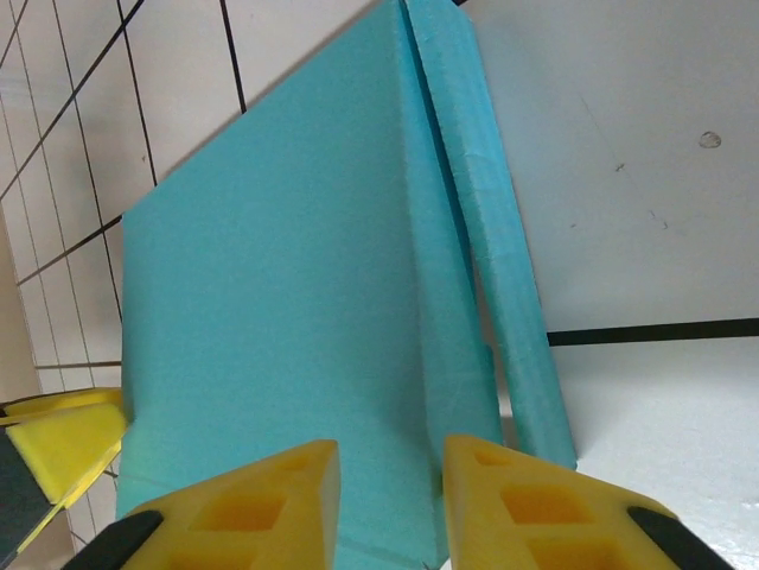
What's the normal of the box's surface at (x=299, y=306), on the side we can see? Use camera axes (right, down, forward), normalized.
x=-0.70, y=-0.08, z=-0.71
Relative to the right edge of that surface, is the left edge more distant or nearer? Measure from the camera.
More distant.
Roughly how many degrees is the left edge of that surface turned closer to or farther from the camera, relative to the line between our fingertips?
Farther by 44 degrees.
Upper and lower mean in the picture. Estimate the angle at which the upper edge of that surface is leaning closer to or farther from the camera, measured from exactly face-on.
Farther by 5 degrees.
